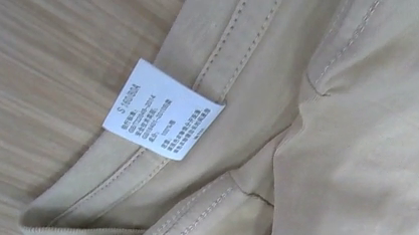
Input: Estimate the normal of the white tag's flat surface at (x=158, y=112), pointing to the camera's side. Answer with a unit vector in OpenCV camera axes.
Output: [0.01, 0.56, -0.83]
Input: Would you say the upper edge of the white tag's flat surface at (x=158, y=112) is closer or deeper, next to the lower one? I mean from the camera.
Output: closer
